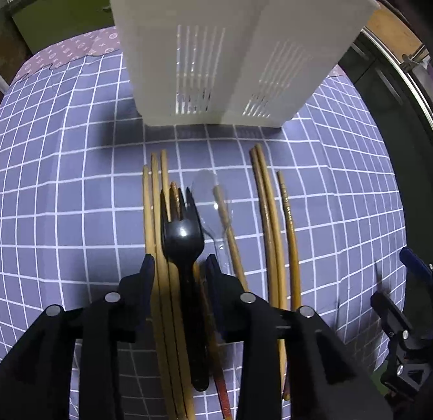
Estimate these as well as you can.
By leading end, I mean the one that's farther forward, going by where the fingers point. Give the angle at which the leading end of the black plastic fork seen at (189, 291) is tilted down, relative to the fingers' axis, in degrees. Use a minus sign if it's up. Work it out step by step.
Ends: upper (177, 187); lower (201, 391)
Axis, lower to upper (right, down, forward): [-0.13, -0.99, 0.07]
Fingers: [-0.19, -0.26, 0.95]
Result: -70
